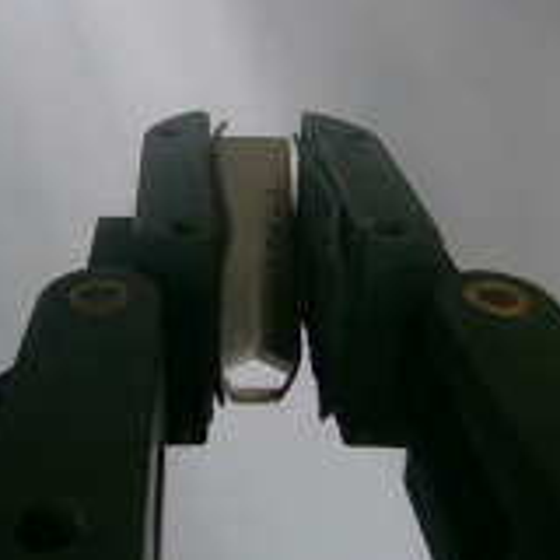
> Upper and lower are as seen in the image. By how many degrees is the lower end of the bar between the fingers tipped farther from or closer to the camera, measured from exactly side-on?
closer by 28°
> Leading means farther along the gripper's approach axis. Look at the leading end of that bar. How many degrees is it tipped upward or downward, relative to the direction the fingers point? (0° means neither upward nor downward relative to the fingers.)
up by 37°
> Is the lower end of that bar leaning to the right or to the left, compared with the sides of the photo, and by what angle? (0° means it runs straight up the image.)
left by 1°
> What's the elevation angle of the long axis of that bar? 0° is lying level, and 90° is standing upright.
38°
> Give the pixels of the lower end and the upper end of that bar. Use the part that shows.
(x=257, y=404) and (x=263, y=135)
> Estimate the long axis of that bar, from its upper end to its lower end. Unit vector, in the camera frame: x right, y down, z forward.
[-0.01, 0.90, -0.44]
